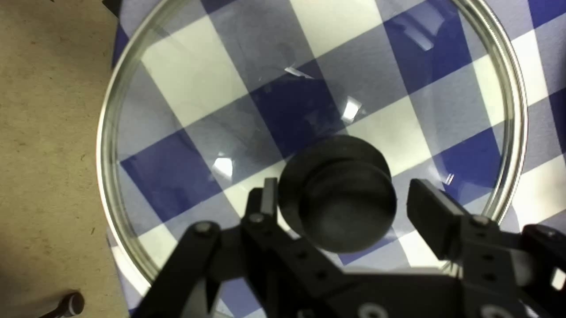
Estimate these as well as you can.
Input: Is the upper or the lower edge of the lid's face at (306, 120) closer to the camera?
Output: Upper.
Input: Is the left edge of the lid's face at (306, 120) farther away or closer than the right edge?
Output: Closer.
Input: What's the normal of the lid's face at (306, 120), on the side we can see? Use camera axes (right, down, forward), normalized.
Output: [0.12, 0.31, -0.94]
